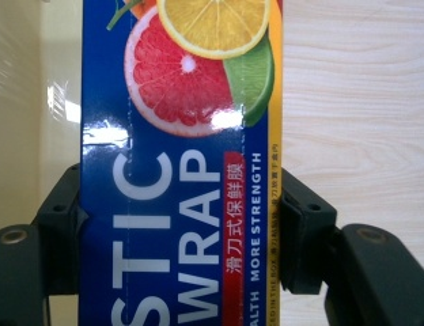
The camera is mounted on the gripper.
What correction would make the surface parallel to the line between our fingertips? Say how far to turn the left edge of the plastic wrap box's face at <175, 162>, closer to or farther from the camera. turn it 1 deg farther from the camera
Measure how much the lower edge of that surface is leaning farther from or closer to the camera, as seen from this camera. 2 deg closer
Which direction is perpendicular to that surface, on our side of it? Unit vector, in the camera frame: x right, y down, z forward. (0.24, -0.02, -0.97)
